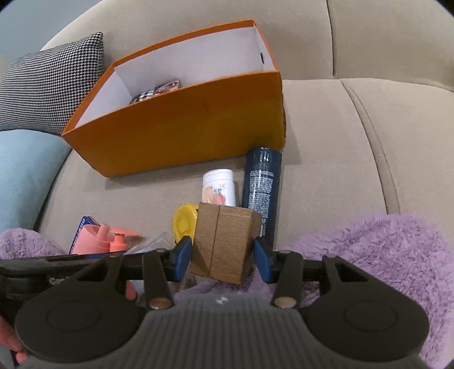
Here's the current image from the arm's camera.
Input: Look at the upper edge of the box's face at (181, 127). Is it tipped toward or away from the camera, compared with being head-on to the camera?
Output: toward the camera
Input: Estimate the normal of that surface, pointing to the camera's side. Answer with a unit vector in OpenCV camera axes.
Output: x=0.00, y=0.86, z=-0.51
